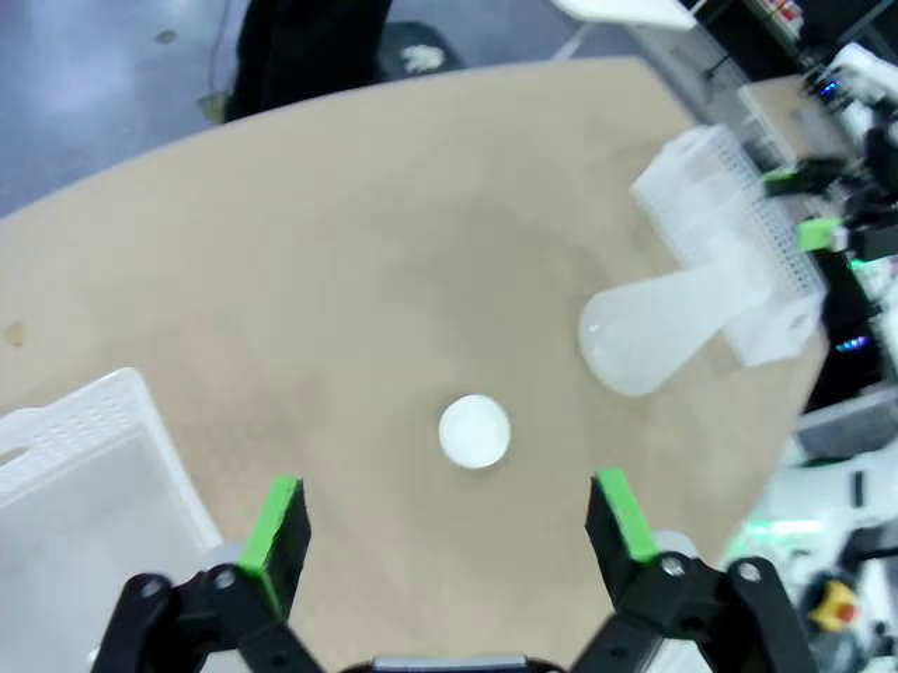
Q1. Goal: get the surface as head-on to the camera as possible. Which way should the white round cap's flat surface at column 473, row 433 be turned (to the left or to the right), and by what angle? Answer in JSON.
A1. {"turn": "left", "degrees": 26}

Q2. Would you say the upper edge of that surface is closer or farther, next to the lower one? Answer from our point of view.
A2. Farther.

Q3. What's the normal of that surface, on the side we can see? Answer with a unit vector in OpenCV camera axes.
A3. [0.39, -0.35, -0.85]

